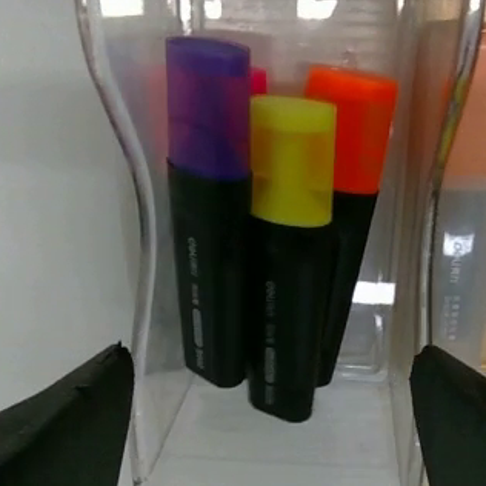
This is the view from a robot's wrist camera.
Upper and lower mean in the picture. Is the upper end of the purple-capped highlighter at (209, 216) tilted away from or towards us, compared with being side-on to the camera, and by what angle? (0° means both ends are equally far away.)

25° towards us

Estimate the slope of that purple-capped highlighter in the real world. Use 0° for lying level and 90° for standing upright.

3°

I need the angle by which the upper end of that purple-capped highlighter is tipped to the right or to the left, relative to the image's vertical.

1° to the left

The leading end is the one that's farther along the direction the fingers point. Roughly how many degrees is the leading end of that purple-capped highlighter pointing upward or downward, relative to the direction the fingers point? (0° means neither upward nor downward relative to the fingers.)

69° upward

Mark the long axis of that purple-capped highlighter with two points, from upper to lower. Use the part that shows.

(204, 37) and (213, 387)

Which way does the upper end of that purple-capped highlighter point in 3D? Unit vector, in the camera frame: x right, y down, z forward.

[0.00, -0.91, -0.43]

